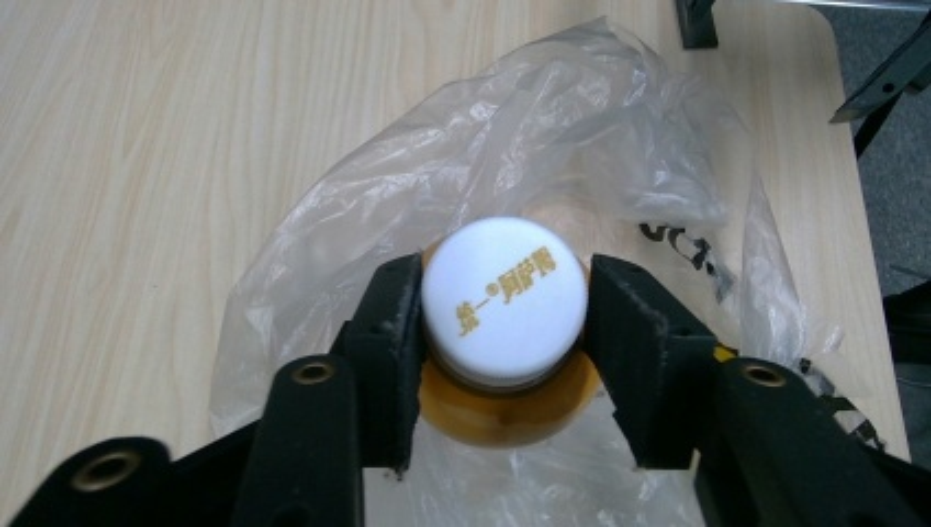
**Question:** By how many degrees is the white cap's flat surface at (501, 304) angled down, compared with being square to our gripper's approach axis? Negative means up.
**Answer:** -37

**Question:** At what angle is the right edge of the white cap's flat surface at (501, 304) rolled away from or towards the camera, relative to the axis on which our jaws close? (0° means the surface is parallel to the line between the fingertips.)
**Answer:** 0 degrees

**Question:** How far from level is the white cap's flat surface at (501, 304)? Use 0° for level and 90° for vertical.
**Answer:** 3 degrees

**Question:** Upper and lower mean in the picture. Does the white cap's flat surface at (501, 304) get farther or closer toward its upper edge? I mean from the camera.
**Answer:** farther

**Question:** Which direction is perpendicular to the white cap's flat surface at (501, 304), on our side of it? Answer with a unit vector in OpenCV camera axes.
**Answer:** x=0.00, y=-0.34, z=-0.94

